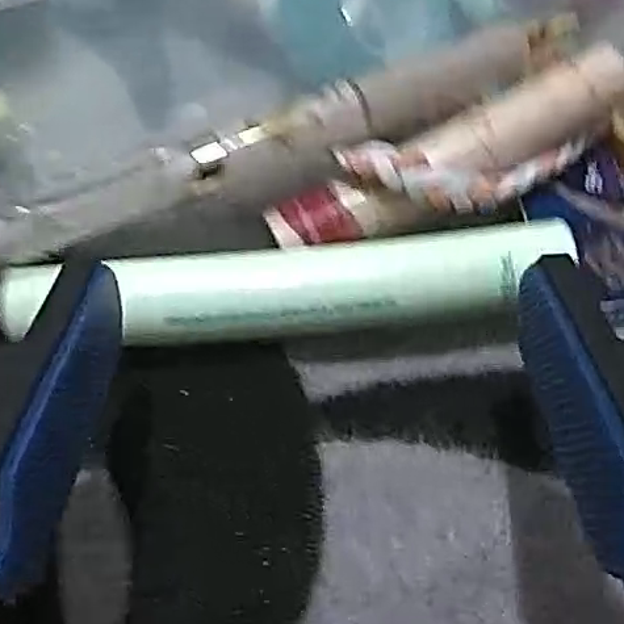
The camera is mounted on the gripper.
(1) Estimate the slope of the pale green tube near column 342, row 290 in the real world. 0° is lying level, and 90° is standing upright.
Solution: 6°.
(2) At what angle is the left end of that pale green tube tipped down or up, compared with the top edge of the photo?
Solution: Down by 7°.
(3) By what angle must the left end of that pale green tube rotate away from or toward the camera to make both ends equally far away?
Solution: Turn it away from the camera by 4°.
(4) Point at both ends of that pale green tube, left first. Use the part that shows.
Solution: column 106, row 312 and column 576, row 254
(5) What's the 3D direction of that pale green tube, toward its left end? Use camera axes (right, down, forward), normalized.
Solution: x=-0.99, y=0.12, z=-0.02
